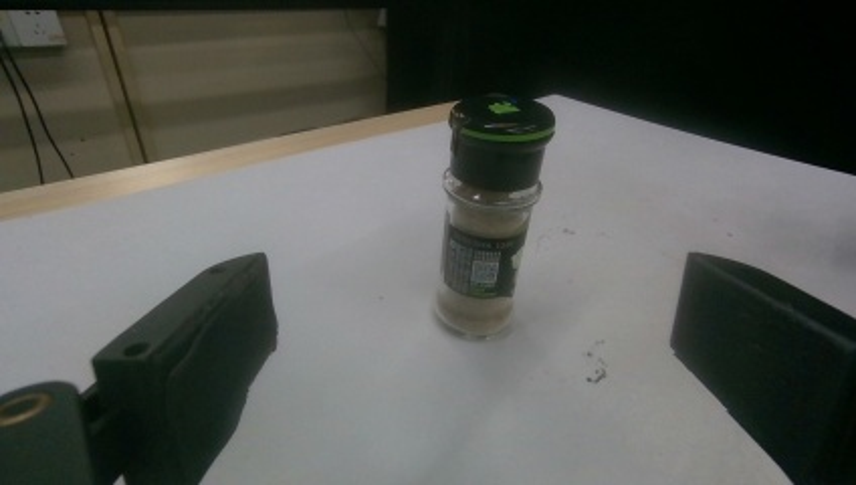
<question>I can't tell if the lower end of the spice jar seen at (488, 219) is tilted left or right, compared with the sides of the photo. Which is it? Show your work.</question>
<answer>Ends: lower (470, 337); upper (506, 96)
Result: Left</answer>
